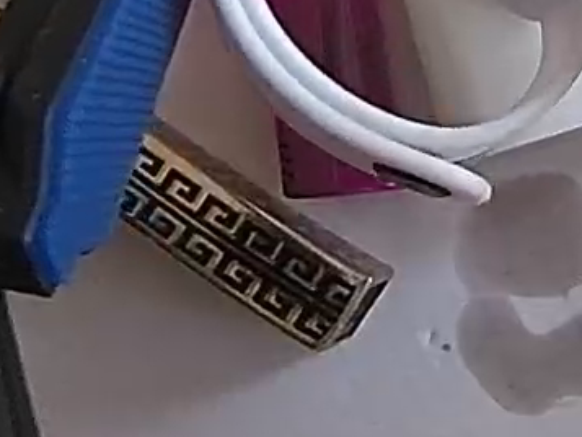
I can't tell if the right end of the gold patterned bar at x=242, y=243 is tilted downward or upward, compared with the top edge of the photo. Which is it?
Downward.
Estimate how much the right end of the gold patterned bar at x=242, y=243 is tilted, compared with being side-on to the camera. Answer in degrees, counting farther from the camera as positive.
-11
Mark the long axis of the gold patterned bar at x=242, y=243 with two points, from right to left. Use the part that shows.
x=364, y=322 and x=124, y=158
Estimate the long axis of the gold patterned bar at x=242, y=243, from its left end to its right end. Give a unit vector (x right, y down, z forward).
(0.81, 0.56, -0.16)
